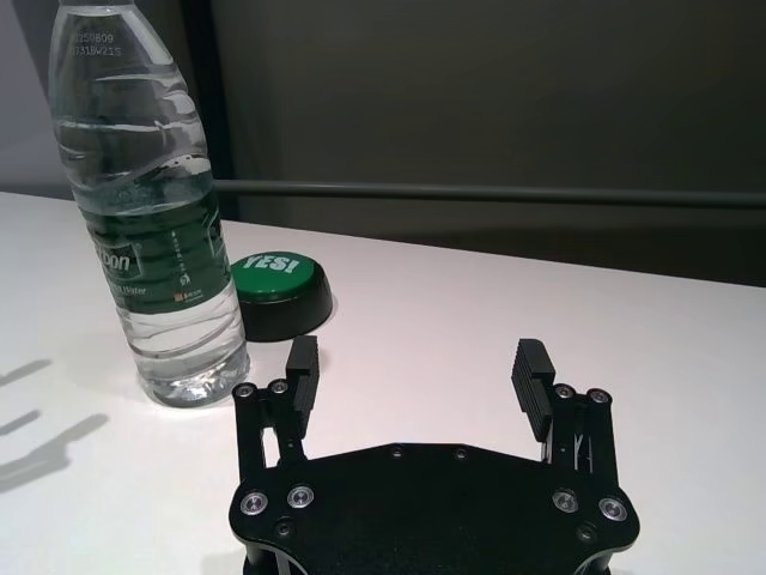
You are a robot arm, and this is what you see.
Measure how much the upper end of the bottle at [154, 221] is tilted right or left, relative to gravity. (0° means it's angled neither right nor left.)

1 degree right

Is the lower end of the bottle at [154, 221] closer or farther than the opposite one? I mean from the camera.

farther

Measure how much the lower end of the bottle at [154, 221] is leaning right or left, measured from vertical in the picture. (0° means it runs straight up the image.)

15 degrees right

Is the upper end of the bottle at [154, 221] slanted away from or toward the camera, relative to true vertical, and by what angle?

3 degrees away from the camera

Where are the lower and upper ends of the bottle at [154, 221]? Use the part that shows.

[203, 404] and [95, 0]

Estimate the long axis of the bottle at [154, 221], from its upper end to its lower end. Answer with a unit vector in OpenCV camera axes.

x=0.02, y=0.88, z=0.47

